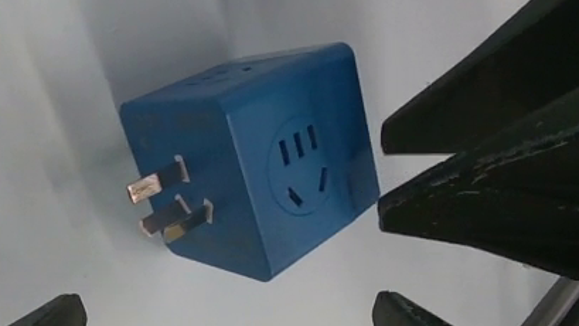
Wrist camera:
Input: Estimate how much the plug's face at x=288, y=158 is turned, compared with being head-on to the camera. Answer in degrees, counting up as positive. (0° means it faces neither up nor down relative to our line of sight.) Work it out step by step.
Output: Normal (right, down, forward): (0.70, 0.03, -0.72)
Result: -2
